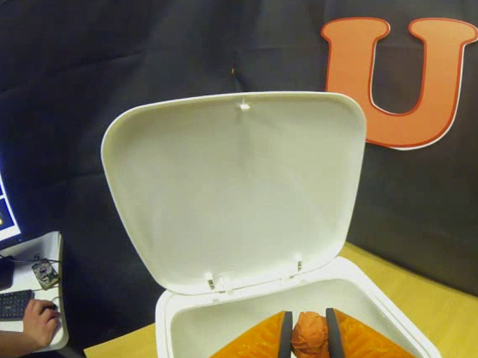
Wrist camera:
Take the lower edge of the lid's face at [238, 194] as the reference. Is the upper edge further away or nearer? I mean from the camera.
nearer
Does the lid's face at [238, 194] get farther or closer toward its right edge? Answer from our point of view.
farther
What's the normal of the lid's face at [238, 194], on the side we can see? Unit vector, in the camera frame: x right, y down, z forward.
[0.20, 0.40, -0.89]
